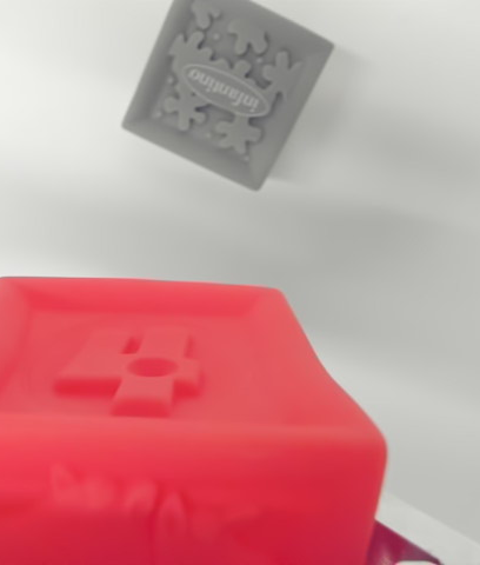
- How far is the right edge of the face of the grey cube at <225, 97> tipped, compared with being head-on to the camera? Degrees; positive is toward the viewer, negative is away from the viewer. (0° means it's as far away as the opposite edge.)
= -6
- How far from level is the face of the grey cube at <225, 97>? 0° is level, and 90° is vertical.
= 1°
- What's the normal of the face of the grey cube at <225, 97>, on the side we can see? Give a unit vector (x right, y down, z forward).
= [0.12, 0.29, -0.95]
